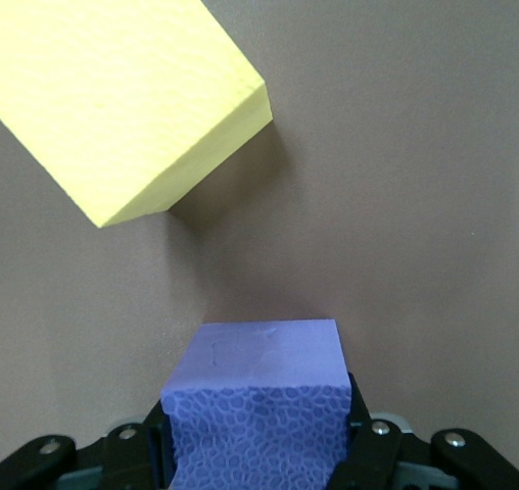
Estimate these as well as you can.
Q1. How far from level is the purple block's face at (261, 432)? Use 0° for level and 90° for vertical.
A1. 5°

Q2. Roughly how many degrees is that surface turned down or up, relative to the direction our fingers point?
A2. up by 1°

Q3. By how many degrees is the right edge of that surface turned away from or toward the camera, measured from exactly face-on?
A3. toward by 5°

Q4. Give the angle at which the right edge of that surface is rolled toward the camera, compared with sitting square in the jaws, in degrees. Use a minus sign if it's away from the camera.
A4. 1

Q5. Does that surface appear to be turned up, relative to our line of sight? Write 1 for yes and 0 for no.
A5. 0

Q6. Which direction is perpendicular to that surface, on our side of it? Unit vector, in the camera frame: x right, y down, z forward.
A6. x=-0.08, y=0.09, z=-0.99

